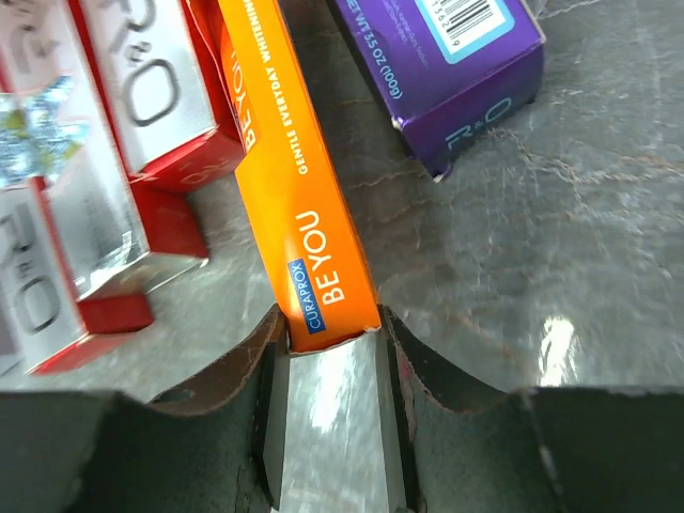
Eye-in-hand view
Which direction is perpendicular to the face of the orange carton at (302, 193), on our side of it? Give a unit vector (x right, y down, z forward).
x=-0.12, y=-0.04, z=-0.99

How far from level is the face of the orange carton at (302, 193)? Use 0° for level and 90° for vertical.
14°

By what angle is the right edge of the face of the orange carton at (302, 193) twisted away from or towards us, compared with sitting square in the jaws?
Towards us by 7°

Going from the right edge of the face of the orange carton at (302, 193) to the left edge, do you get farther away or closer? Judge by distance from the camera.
Farther away

